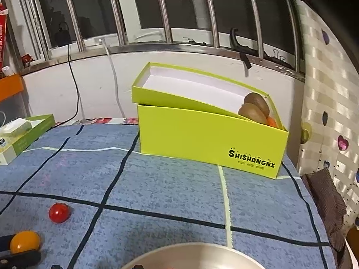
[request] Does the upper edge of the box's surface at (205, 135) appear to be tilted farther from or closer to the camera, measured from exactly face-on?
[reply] closer
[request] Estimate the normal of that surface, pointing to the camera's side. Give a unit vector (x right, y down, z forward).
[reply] (-0.11, 0.37, -0.92)
